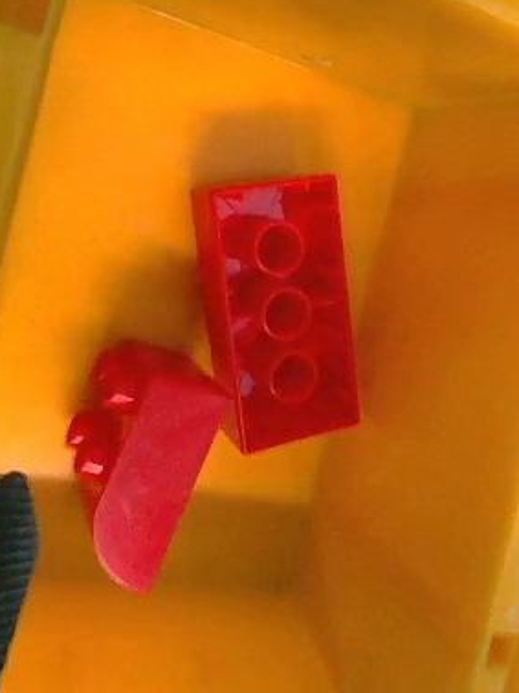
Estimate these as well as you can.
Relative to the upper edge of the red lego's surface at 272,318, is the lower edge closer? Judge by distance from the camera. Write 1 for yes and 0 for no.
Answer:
0
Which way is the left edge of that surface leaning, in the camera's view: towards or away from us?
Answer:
Towards us
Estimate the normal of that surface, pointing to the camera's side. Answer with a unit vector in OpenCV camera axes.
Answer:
(0.35, 0.23, -0.91)
